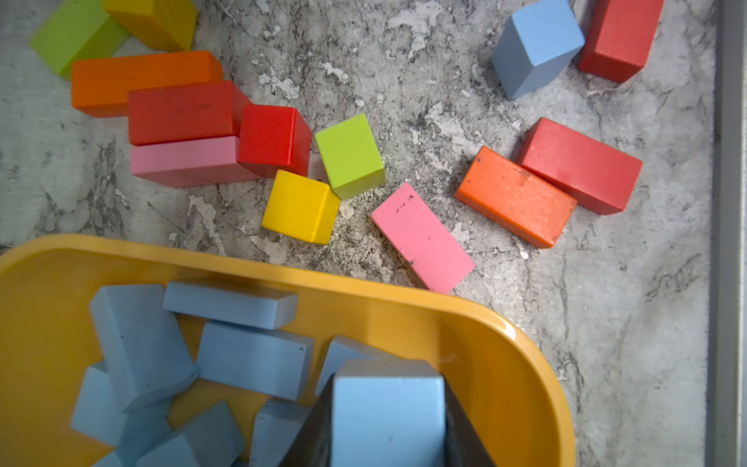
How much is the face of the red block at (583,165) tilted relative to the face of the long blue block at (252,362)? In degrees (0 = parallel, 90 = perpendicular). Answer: 0 deg
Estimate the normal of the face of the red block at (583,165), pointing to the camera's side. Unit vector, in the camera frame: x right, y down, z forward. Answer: x=-0.08, y=-0.06, z=-1.00
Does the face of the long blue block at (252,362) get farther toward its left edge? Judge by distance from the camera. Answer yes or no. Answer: yes
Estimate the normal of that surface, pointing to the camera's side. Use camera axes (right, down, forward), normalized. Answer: x=-0.07, y=-0.06, z=-1.00
